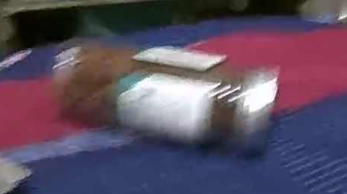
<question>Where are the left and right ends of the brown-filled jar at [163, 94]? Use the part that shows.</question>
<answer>[52, 77] and [273, 113]</answer>
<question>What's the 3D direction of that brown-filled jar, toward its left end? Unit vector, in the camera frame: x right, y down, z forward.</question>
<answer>x=-0.94, y=-0.16, z=0.30</answer>
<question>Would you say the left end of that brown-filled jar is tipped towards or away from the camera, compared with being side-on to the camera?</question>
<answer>away</answer>
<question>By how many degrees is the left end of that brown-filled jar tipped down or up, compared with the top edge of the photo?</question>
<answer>9° up</answer>
